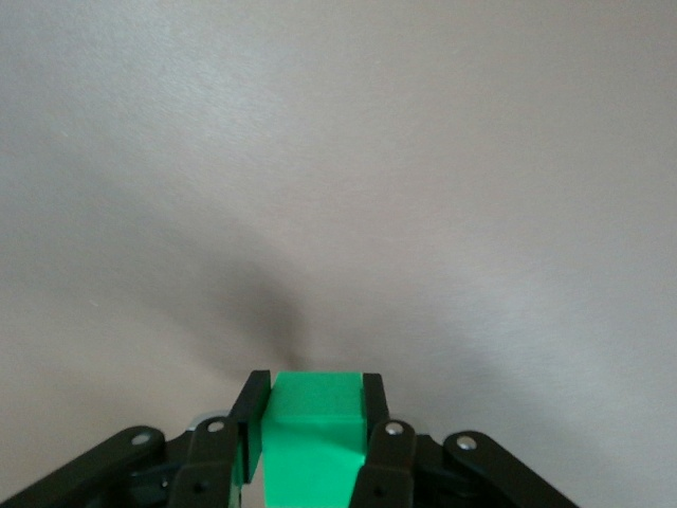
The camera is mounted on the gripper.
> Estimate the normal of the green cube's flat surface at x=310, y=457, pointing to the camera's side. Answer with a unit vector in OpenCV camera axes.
[0.00, 0.12, -0.99]
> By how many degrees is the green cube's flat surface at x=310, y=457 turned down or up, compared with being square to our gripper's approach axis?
2 degrees down.
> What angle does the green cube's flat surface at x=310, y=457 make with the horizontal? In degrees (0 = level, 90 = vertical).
3 degrees.
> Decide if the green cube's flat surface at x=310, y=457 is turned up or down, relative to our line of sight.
Down.
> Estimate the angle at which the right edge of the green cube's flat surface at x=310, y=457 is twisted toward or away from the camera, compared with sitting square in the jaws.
0 degrees.
